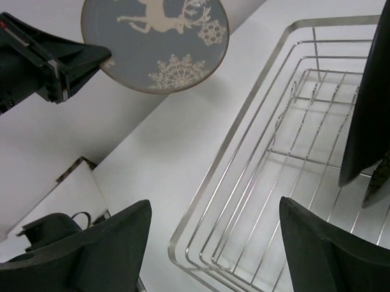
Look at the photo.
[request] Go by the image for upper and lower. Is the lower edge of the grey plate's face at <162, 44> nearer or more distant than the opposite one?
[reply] nearer
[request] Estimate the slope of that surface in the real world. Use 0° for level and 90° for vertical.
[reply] 39 deg
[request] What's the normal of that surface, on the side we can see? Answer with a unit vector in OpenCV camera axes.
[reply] [-0.03, -0.14, -0.99]
